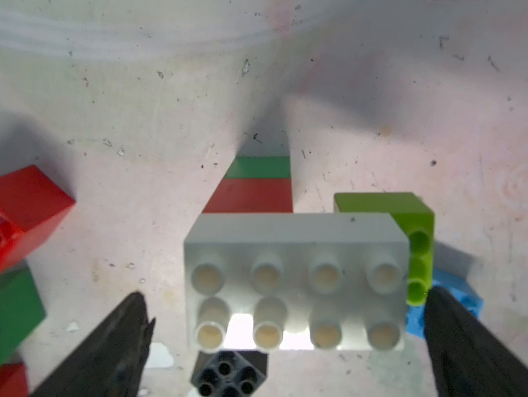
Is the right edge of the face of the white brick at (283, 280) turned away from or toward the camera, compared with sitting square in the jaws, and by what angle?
away from the camera by 1°
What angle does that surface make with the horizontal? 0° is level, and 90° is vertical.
7°
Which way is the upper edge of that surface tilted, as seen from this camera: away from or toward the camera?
toward the camera
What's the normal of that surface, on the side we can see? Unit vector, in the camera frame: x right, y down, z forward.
(-0.03, 0.21, -0.98)
